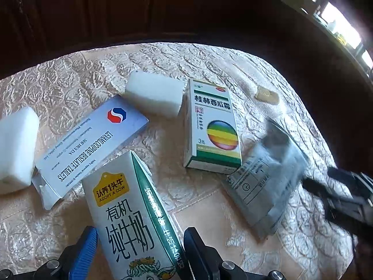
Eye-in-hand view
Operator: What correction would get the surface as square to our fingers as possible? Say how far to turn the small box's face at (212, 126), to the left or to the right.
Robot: 0°
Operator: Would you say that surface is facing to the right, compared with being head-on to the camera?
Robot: yes
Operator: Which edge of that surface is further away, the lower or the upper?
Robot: upper
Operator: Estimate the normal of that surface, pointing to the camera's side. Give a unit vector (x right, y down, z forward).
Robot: [0.25, -0.51, -0.82]
